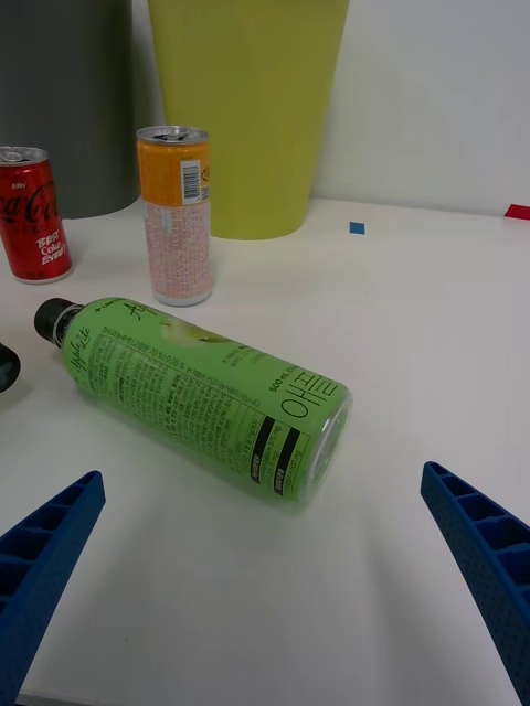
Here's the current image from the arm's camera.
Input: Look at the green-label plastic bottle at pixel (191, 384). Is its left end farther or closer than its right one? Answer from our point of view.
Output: Farther
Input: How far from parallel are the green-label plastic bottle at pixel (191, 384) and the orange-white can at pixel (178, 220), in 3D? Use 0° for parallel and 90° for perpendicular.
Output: 90 deg
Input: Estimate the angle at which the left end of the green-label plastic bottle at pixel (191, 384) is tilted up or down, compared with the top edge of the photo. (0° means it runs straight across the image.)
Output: Up by 26 deg
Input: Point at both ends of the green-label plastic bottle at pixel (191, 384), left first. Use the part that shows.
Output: (39, 309) and (333, 452)
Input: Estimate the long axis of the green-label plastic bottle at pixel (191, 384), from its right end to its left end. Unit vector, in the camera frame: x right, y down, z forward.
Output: [-0.86, -0.36, 0.36]
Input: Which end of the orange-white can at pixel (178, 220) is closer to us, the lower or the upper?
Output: Upper
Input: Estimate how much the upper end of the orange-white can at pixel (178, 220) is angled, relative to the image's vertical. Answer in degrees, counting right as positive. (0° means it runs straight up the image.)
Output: -4
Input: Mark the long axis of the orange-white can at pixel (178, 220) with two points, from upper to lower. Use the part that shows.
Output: (172, 126) and (184, 305)
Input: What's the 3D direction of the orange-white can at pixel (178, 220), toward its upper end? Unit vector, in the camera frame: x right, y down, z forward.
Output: [0.06, -0.78, -0.63]
